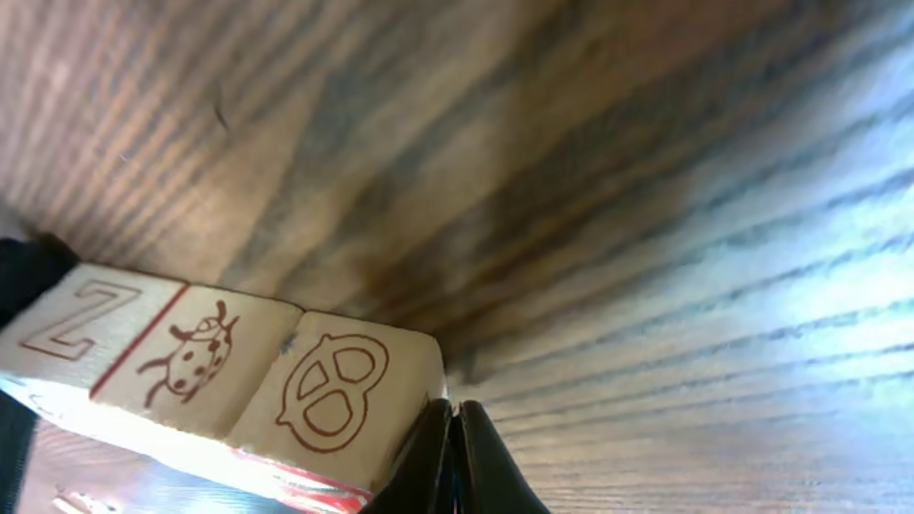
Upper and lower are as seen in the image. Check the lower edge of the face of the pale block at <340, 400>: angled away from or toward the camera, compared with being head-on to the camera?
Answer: toward the camera
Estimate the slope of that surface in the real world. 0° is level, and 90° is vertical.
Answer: 84°
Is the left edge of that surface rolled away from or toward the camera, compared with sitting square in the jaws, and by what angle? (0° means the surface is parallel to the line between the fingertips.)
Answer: 4° away from the camera
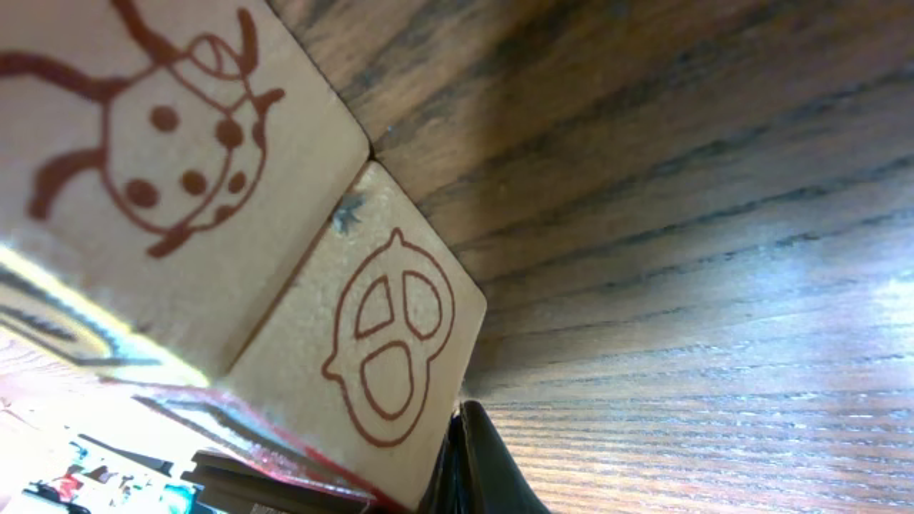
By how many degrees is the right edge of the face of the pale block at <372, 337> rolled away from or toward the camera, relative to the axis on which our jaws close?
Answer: 51° away from the camera
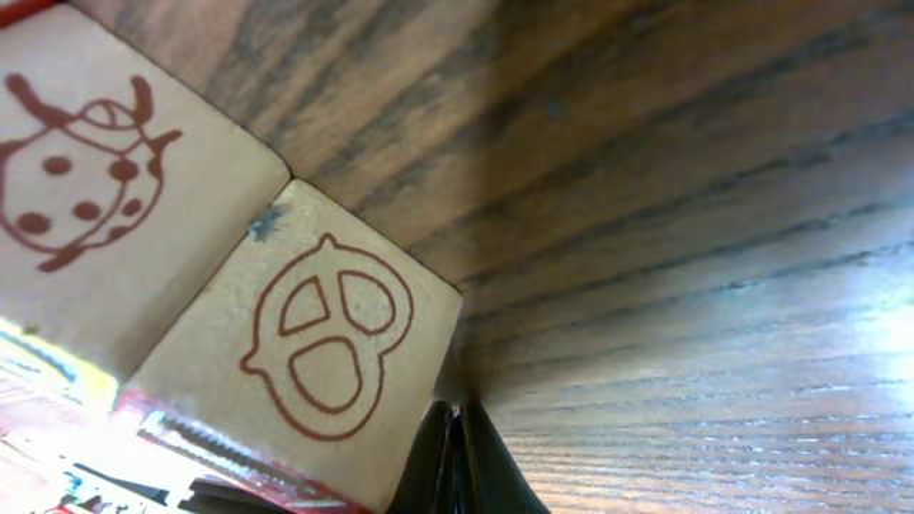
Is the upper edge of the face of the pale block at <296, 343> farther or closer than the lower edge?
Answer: farther
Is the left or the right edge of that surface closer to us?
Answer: the left edge
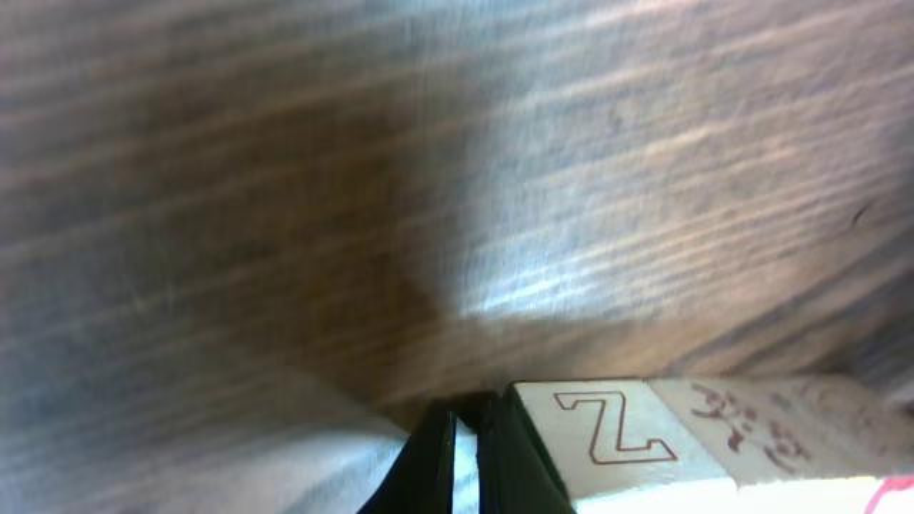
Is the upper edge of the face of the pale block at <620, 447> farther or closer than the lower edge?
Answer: farther
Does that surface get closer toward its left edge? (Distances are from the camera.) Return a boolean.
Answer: true
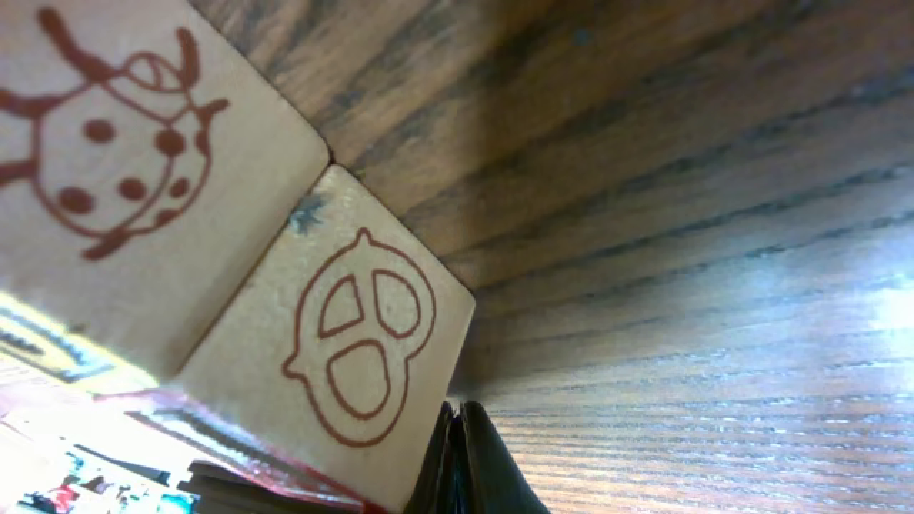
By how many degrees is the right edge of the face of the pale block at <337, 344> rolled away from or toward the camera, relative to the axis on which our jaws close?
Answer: 45° away from the camera
